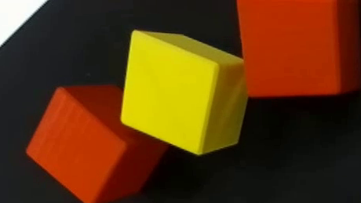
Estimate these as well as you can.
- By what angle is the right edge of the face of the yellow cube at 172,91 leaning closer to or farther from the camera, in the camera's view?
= closer to the camera by 31 degrees
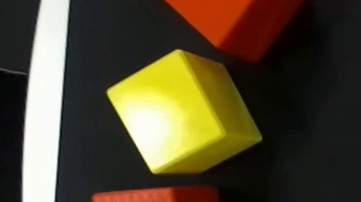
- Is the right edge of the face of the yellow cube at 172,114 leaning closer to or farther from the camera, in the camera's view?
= closer to the camera
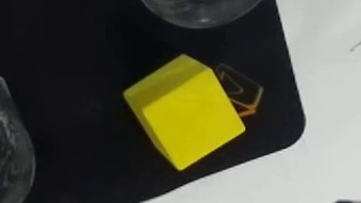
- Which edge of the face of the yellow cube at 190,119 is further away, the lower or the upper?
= the lower edge
